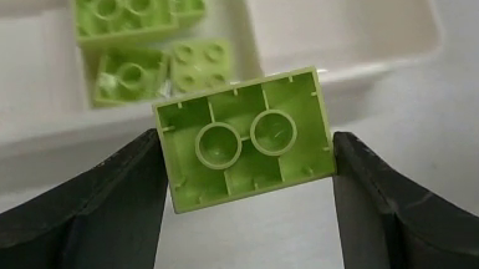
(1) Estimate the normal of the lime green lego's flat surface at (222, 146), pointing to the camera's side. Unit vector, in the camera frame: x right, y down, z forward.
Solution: [0.03, -0.04, -1.00]
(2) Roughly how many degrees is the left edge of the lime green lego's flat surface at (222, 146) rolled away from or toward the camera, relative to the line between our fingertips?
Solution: 7 degrees toward
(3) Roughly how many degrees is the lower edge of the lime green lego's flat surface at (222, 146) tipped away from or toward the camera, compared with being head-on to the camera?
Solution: 1 degree toward
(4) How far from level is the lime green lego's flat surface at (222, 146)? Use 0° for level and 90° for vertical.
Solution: 9 degrees
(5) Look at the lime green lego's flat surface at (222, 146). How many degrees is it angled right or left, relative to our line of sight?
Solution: 0 degrees
